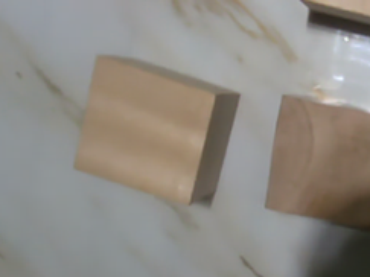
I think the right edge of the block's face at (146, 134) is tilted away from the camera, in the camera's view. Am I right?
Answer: No
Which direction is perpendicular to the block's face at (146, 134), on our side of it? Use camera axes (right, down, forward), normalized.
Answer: [-0.26, 0.07, -0.96]
